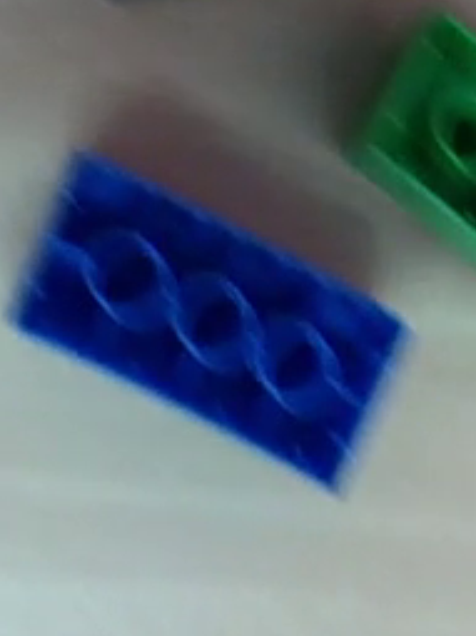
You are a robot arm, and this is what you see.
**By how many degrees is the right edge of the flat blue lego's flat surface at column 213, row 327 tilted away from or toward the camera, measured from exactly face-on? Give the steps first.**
Normal (right, down, forward): (0.13, 0.10, -0.99)
Result: away from the camera by 6°

